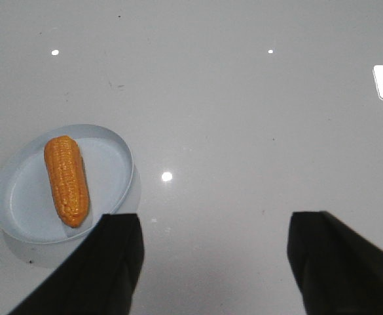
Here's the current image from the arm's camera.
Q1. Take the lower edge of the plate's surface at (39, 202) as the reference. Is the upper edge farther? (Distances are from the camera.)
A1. Yes

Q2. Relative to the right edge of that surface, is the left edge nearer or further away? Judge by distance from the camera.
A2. Further away

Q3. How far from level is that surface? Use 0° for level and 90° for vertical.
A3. 1 deg

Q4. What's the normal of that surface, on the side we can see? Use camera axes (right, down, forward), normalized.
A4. [-0.09, -0.56, -0.83]

